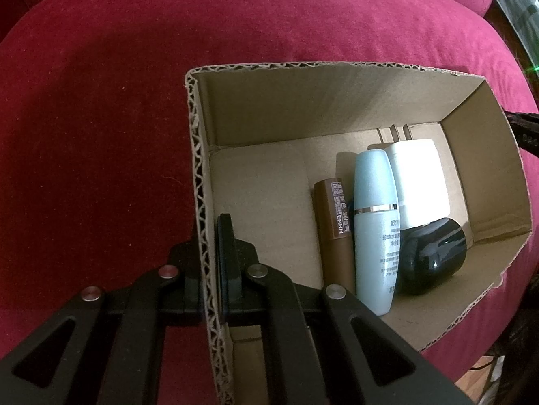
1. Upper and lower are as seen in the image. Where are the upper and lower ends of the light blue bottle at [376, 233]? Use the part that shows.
[370, 149] and [371, 315]
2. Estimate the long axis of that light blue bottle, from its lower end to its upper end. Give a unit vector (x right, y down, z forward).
(-0.01, -0.99, 0.11)
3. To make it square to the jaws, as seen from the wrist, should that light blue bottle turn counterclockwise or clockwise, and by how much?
Turn it CCW by 2°.
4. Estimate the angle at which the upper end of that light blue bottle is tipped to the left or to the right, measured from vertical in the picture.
0°.
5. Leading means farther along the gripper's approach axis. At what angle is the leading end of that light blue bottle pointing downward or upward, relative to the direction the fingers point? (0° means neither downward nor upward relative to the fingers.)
Up by 58°.
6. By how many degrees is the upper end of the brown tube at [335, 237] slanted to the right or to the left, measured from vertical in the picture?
Left by 9°.
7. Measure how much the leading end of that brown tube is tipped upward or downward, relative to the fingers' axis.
Up by 55°.
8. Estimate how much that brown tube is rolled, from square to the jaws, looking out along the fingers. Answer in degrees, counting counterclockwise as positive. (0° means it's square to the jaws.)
8
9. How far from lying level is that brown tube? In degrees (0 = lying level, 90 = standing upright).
3°.
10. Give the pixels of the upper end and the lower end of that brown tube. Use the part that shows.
[324, 179] and [342, 295]
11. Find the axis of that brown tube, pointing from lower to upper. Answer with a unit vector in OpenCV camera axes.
(-0.17, -0.98, 0.13)
